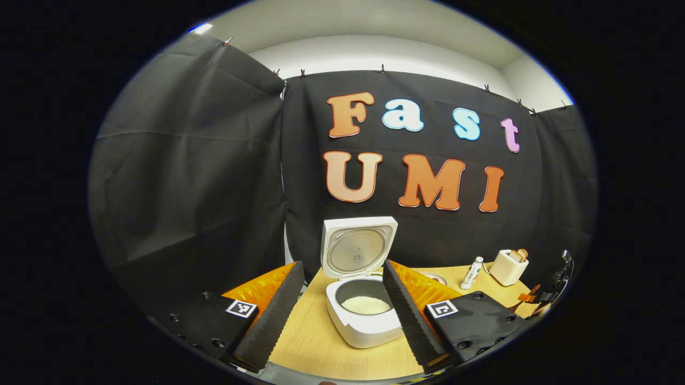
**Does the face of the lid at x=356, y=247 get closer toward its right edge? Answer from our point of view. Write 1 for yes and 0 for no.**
0

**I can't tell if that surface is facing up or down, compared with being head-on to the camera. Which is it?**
Down.

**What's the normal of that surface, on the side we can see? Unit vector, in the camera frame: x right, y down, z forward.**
[0.27, 0.33, -0.90]

